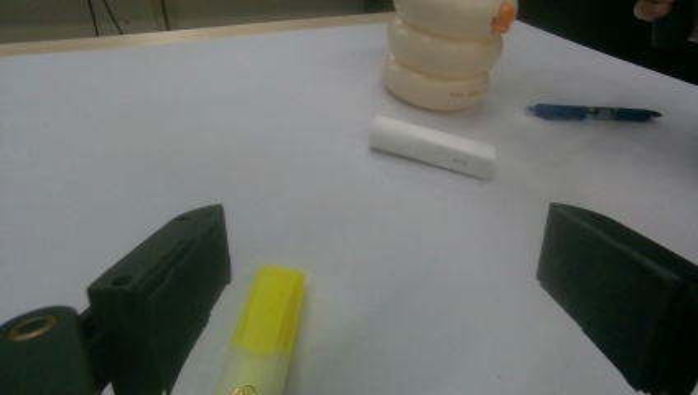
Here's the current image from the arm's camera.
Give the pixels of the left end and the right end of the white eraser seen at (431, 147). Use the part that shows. (372, 130) and (493, 165)
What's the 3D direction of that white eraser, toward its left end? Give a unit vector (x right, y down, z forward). [-0.95, -0.30, 0.13]
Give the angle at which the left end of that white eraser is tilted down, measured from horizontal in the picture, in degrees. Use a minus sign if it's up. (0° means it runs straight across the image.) -16
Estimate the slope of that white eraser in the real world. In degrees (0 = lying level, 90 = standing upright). 1 degree
